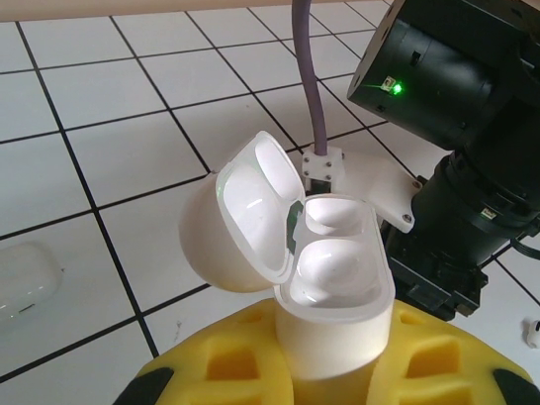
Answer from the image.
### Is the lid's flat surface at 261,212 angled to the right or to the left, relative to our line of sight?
To the right

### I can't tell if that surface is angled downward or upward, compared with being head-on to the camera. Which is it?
Upward

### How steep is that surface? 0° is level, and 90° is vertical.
48 deg

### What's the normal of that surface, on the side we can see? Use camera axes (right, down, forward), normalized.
(0.82, -0.46, -0.34)

